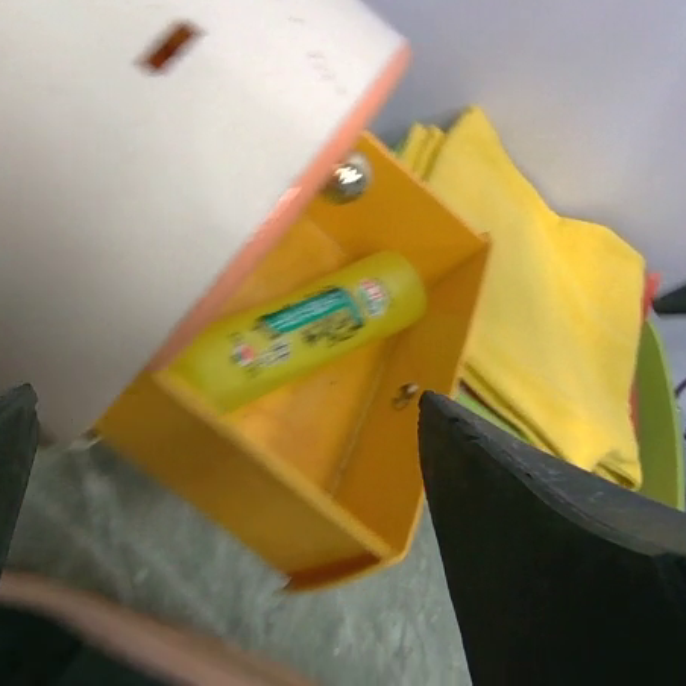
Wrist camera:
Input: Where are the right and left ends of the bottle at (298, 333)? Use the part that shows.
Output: (419, 277) and (180, 388)
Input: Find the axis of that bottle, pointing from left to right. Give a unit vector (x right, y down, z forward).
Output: x=0.65, y=-0.33, z=0.69
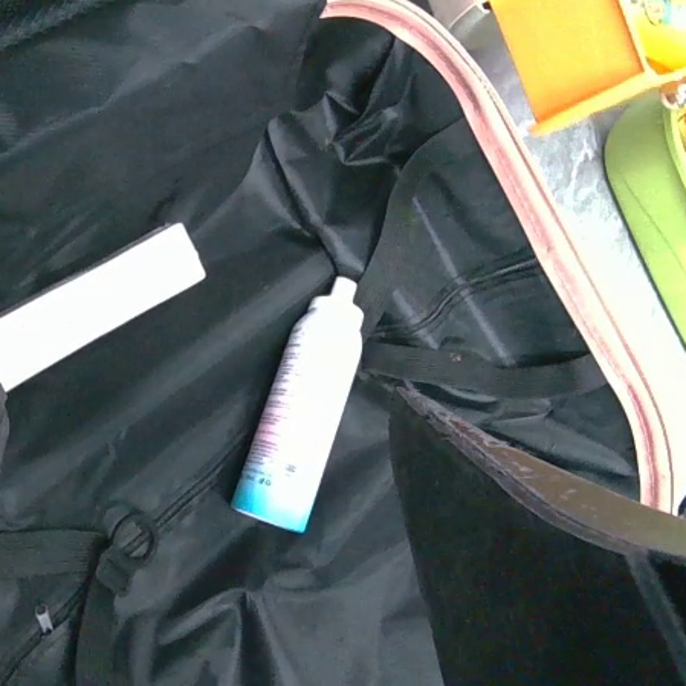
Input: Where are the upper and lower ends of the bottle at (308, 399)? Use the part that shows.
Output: (350, 279) and (266, 522)
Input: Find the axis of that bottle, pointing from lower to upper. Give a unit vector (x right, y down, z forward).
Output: x=0.29, y=-0.88, z=0.39
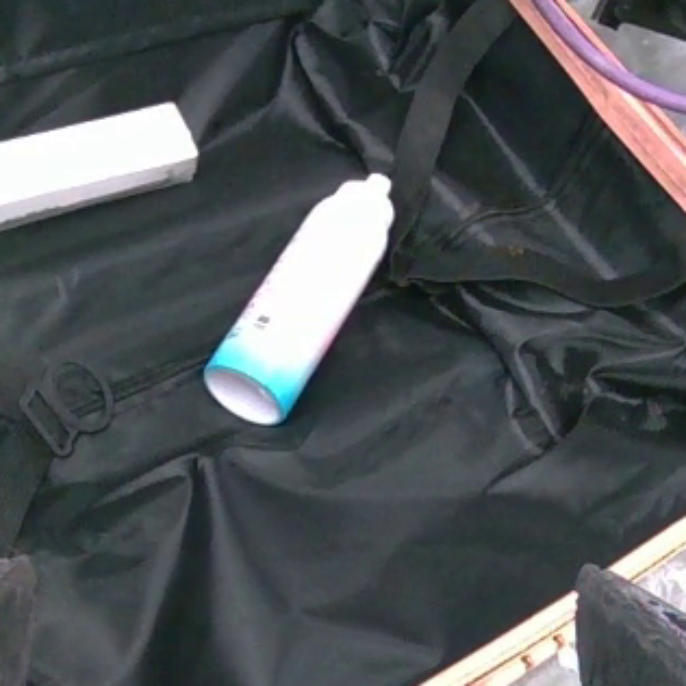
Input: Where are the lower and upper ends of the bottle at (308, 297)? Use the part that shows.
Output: (238, 416) and (382, 174)
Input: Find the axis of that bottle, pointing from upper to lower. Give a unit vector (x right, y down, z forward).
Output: x=-0.39, y=0.71, z=-0.59
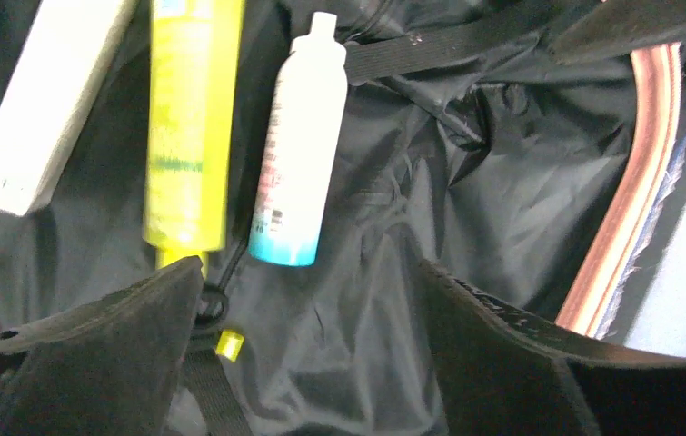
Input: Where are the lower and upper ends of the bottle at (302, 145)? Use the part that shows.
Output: (282, 265) and (324, 13)
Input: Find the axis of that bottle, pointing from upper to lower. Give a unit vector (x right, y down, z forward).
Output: x=-0.17, y=0.99, z=0.03
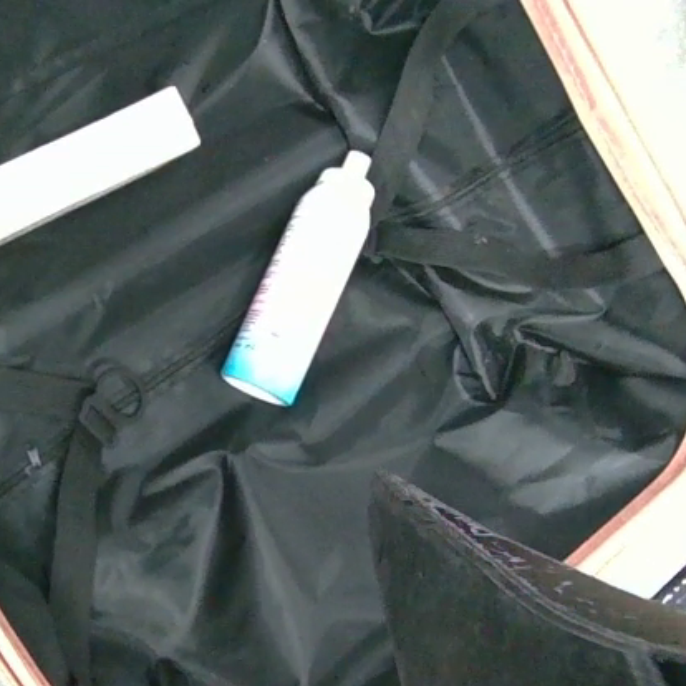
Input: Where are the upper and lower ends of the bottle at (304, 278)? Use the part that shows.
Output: (359, 152) and (253, 396)
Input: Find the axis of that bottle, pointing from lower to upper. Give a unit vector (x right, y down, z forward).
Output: x=0.35, y=-0.87, z=0.33
